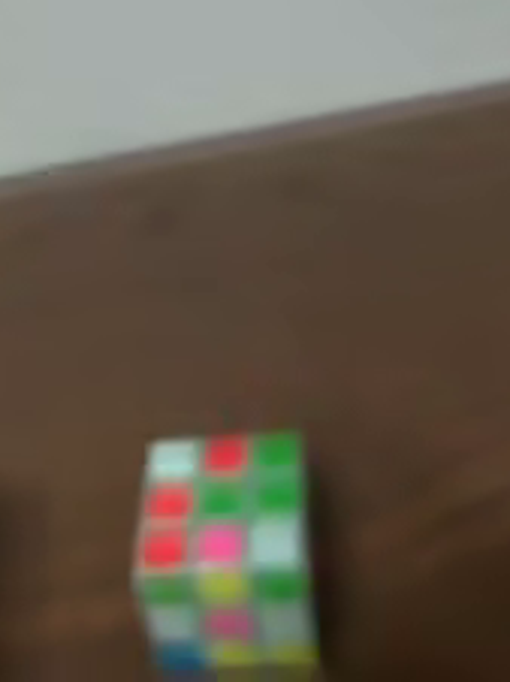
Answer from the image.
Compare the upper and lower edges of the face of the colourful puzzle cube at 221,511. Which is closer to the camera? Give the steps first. Normal (right, down, forward): x=-0.13, y=-0.73, z=-0.68
Result: the lower edge
